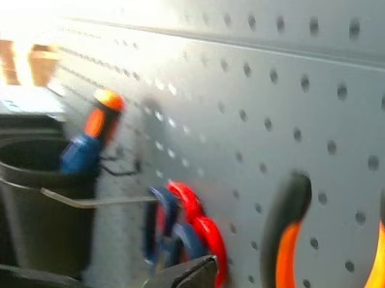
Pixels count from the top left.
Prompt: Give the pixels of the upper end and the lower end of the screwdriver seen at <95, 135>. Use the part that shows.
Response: <118, 94> and <72, 176>

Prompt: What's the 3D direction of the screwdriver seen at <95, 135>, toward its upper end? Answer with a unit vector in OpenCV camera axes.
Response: (0.52, -0.85, -0.11)

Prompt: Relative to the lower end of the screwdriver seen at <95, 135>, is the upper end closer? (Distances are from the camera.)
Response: yes

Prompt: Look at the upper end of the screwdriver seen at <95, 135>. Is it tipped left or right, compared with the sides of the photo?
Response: right

